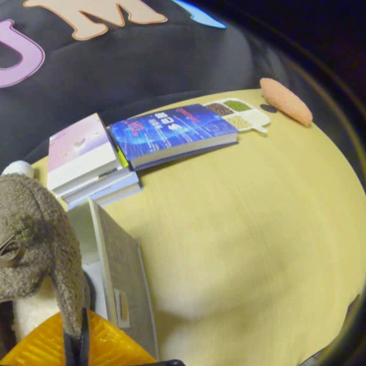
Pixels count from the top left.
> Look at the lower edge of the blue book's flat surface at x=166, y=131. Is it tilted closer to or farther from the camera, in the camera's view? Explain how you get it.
Normal (right, down, forward): (-0.02, -0.66, -0.75)
Result: Closer
